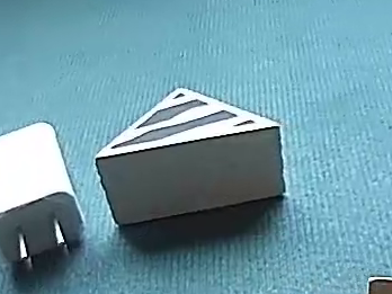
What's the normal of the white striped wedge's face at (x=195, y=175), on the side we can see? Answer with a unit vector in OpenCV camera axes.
[0.07, 0.58, -0.81]

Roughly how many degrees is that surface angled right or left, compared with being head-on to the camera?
Right by 6°

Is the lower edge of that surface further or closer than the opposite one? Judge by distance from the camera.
Further

